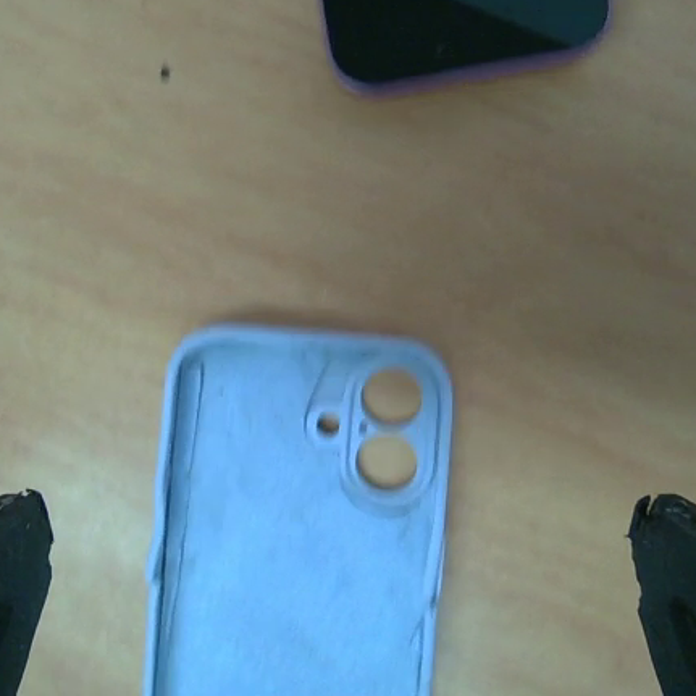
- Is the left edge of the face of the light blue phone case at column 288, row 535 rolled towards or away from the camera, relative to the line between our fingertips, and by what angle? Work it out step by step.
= Normal (right, down, forward): x=-0.07, y=0.06, z=-1.00
Line between the fingertips: x=1.00, y=0.00, z=0.01
Result: away from the camera by 5°
